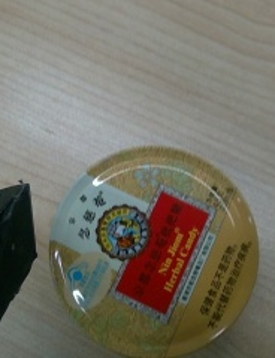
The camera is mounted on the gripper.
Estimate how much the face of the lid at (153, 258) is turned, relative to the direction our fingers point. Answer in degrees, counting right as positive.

-1

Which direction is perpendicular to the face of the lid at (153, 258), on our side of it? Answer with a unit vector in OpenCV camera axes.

[-0.02, -0.17, -0.99]

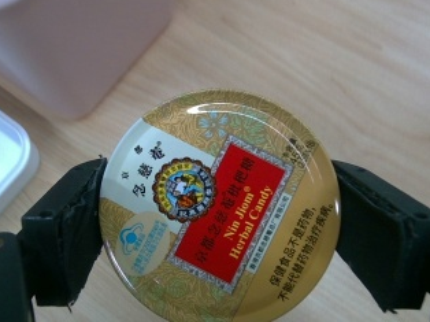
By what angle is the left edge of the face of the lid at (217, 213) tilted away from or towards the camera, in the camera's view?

Towards the camera by 5°.

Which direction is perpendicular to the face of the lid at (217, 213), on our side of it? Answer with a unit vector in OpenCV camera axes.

[0.09, -0.03, -1.00]

